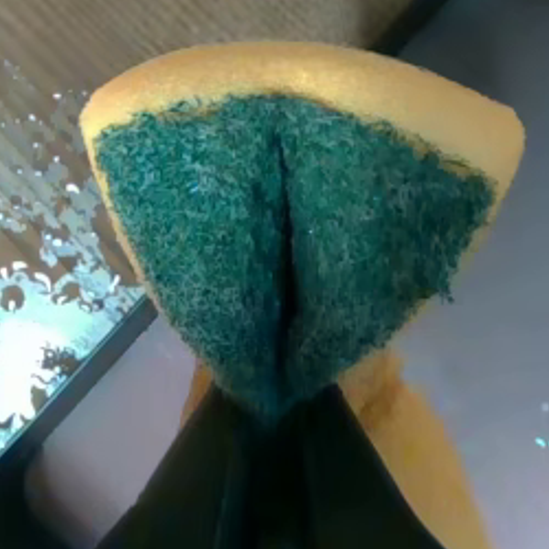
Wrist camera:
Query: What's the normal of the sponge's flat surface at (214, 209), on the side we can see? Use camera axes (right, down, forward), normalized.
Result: (0.01, 0.06, -1.00)
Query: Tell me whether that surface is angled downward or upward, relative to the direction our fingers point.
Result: Up.
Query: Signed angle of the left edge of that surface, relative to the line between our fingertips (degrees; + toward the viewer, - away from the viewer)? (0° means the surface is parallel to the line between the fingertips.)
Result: 1
